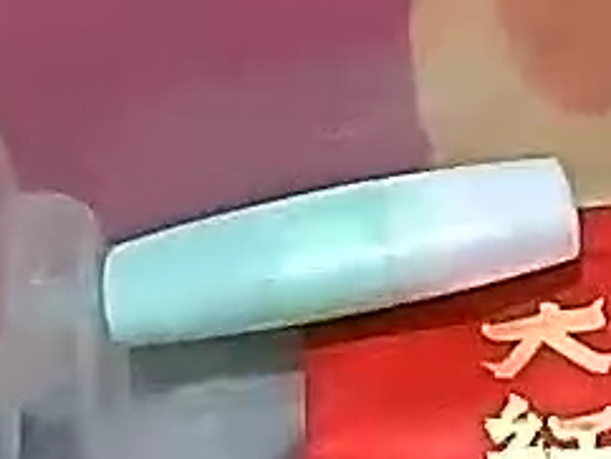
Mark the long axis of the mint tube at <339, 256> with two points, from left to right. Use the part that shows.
<101, 309> and <579, 205>

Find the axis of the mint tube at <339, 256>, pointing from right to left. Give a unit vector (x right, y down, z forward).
[-0.98, 0.21, 0.02]

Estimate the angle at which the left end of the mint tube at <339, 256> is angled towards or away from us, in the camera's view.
0 degrees

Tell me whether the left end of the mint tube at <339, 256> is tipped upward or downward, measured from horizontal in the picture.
Down

